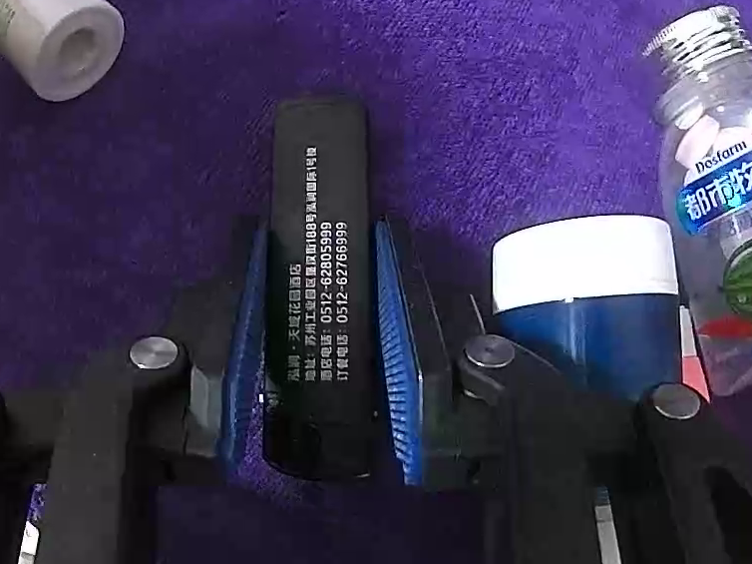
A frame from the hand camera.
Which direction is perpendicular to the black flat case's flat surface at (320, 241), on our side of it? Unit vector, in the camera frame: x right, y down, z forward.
(-0.02, -0.17, -0.99)
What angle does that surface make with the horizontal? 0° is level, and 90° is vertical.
2°
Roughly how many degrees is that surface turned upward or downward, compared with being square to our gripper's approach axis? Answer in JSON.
{"direction": "up", "degrees": 44}
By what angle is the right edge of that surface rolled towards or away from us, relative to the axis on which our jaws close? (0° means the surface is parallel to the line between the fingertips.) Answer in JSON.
{"direction": "towards", "degrees": 6}
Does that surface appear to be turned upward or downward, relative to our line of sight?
Up
